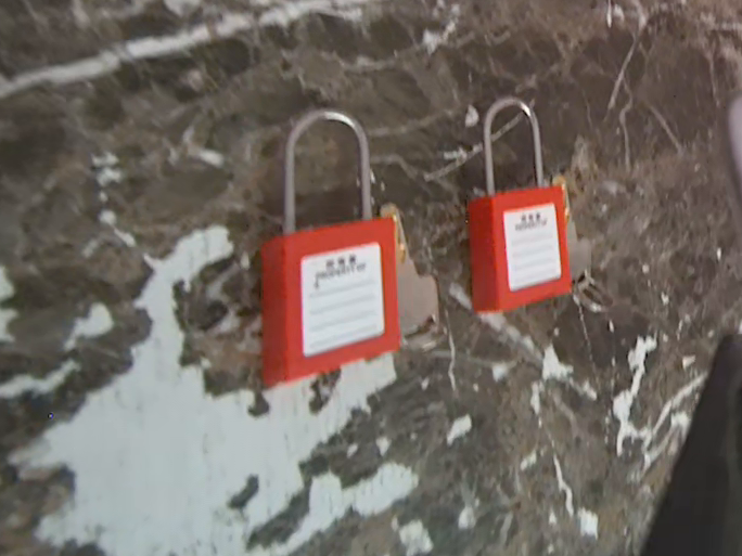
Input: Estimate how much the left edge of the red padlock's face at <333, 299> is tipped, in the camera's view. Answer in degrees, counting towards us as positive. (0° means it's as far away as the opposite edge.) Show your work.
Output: Normal (right, down, forward): [0.44, -0.06, -0.90]
Result: 24
